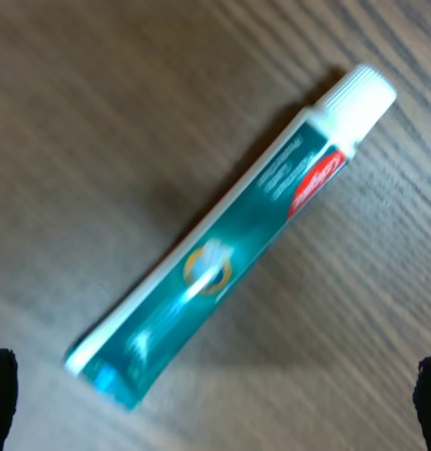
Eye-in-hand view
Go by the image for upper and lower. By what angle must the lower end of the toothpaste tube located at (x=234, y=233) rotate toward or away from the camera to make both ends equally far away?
turn it toward the camera by 20°
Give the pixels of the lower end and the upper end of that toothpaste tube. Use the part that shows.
(x=91, y=391) and (x=379, y=73)
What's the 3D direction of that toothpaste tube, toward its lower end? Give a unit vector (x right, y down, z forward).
(-0.63, 0.72, 0.28)
